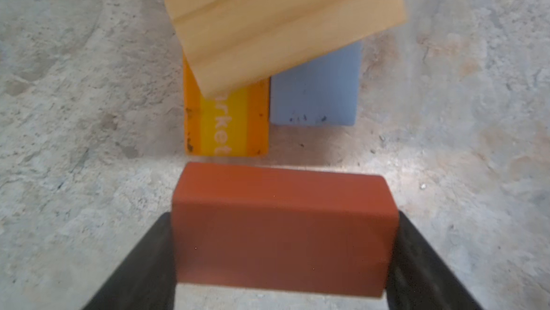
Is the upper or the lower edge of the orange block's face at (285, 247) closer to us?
the upper edge
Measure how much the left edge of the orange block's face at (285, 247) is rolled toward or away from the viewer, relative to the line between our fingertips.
2° away from the viewer
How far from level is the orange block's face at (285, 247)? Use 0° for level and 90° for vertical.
6°
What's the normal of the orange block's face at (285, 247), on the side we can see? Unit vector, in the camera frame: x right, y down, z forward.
[-0.04, 0.55, -0.83]
